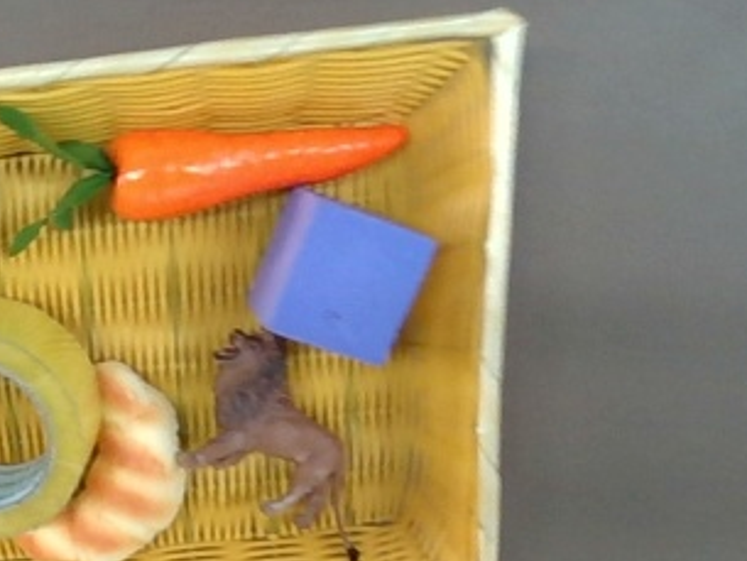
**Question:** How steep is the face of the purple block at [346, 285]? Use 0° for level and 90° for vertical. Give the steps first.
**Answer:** Normal (right, down, forward): x=0.24, y=0.18, z=-0.95
Up: x=0.23, y=0.17, z=-0.96
Result: 1 deg.

